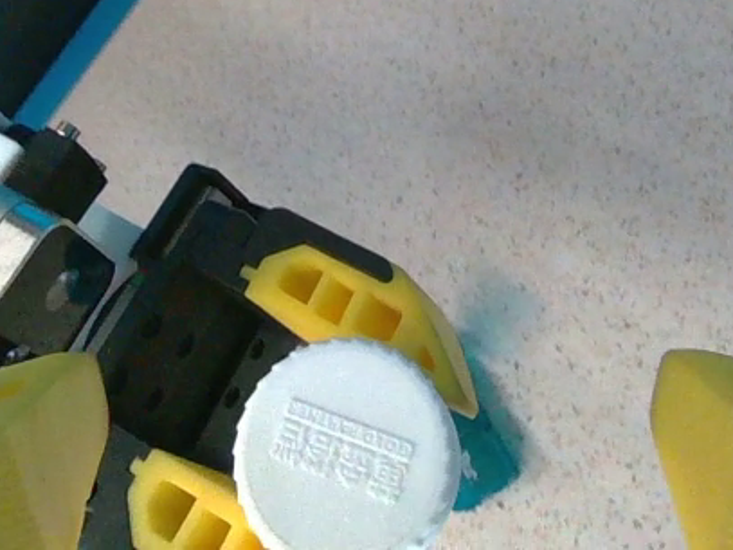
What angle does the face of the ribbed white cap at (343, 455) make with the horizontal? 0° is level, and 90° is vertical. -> 23 deg.
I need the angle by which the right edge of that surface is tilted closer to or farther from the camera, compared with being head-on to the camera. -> Closer to the camera by 6 deg.
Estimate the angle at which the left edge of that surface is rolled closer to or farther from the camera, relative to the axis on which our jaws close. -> Farther from the camera by 3 deg.
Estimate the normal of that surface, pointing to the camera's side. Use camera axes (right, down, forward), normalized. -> [-0.07, -0.22, -0.97]
